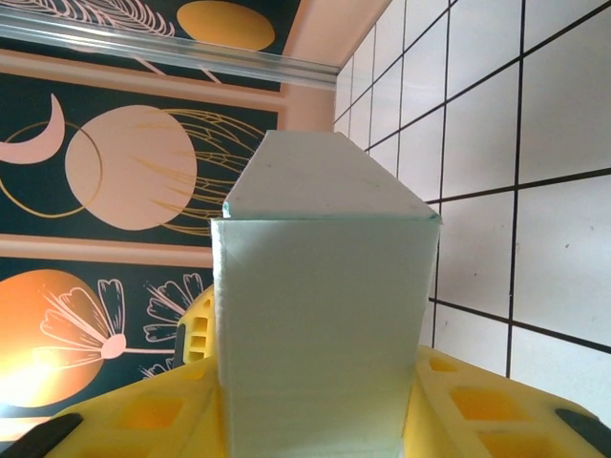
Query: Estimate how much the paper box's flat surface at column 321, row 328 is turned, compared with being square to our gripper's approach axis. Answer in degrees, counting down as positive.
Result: -6
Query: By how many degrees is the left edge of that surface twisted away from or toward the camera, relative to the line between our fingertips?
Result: 4° toward
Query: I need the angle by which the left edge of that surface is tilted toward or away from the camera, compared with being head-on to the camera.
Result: 7° toward
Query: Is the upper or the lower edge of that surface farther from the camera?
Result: lower
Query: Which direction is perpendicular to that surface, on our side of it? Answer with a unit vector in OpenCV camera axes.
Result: x=0.07, y=0.34, z=-0.94
